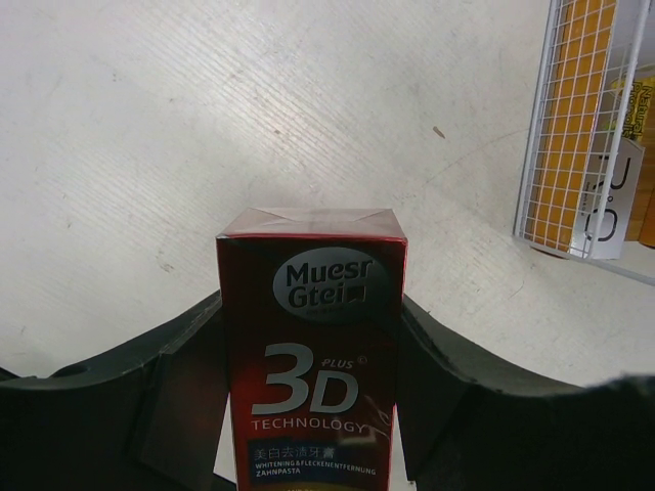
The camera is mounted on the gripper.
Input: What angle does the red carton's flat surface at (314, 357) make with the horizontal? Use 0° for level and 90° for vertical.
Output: 10°.
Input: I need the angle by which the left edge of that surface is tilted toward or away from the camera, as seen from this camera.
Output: Away from the camera by 3°.
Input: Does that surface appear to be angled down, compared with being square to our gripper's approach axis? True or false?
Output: False.
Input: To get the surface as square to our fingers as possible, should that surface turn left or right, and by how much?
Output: Turn it right by 1°.
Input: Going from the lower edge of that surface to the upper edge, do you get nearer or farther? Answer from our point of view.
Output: Nearer.
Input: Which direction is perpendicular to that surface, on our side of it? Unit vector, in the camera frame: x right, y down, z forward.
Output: [-0.02, 0.28, -0.96]
